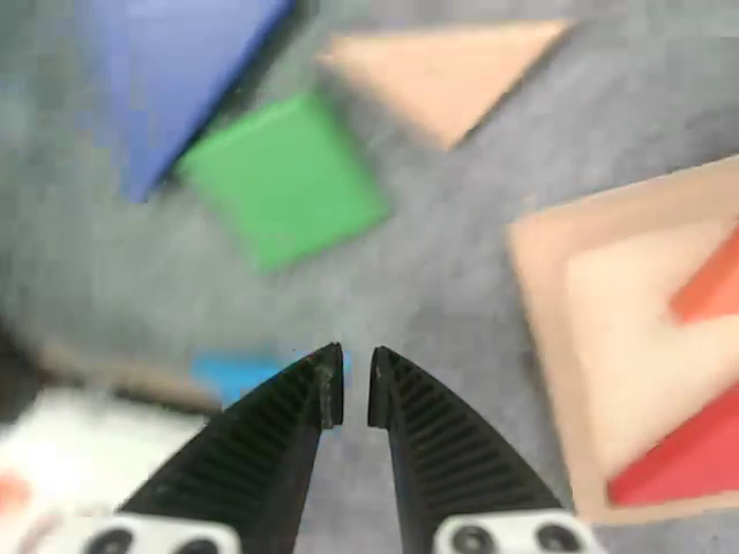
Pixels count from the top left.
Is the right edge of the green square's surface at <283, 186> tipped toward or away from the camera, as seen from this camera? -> Toward.
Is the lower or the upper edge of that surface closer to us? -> Upper.
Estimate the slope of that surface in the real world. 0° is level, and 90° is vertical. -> 2°.
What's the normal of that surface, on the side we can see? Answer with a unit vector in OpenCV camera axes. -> [-0.07, 0.50, -0.86]
